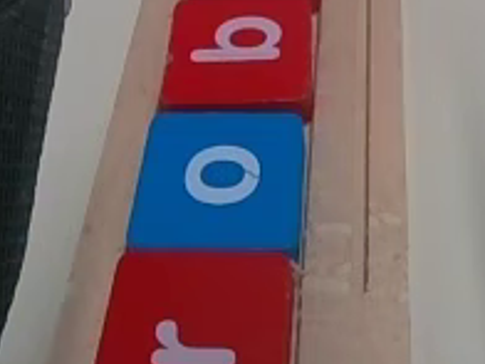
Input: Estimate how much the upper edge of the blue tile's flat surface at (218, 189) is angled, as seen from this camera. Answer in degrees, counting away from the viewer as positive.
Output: 36
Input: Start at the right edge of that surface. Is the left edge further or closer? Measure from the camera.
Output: further
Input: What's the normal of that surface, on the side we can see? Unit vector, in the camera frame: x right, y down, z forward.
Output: x=-0.11, y=-0.59, z=-0.80
